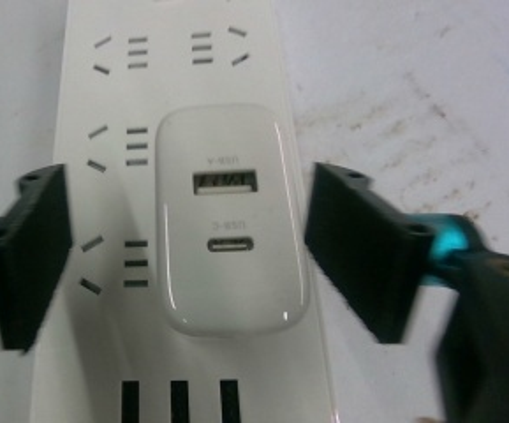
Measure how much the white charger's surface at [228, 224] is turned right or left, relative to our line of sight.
Right by 6 deg.
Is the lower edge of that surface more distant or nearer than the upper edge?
Nearer.
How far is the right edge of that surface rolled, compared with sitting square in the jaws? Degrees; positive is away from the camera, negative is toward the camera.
-5
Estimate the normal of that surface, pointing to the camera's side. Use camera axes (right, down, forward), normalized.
[0.15, -0.34, -0.93]
